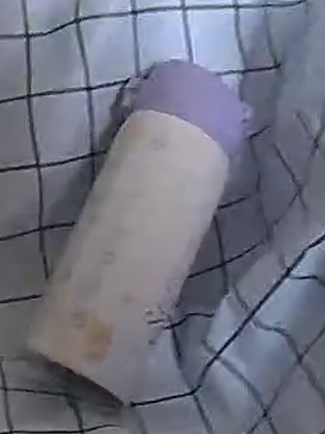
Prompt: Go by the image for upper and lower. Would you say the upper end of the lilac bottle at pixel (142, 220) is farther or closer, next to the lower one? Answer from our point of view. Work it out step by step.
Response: Ends: upper (208, 70); lower (70, 370)
Axis, lower to upper (right, down, forward): (0.40, -0.84, 0.37)
Result: farther

